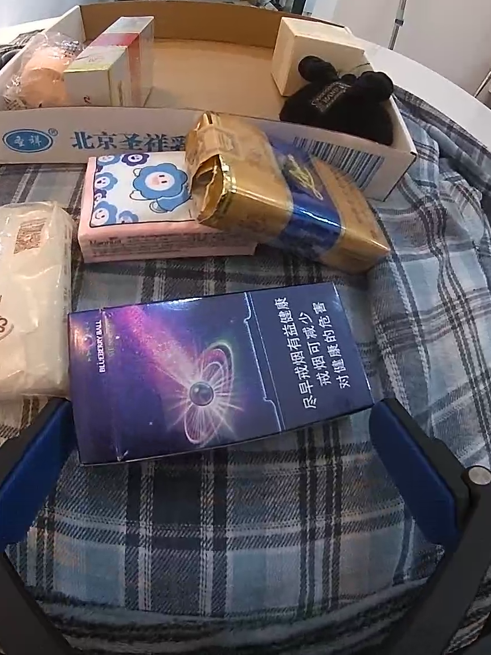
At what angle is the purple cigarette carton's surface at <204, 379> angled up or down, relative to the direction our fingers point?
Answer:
43 degrees up.
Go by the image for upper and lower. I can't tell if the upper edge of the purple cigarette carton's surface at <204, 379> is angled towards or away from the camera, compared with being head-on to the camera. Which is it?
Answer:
Away from the camera.
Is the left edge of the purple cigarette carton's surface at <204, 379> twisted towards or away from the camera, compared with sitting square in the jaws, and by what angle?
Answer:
5 degrees towards the camera.
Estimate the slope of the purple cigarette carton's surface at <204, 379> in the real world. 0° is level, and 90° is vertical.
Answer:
1 degree.
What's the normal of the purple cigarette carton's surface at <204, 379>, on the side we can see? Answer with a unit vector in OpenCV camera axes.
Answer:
x=0.16, y=-0.40, z=-0.91
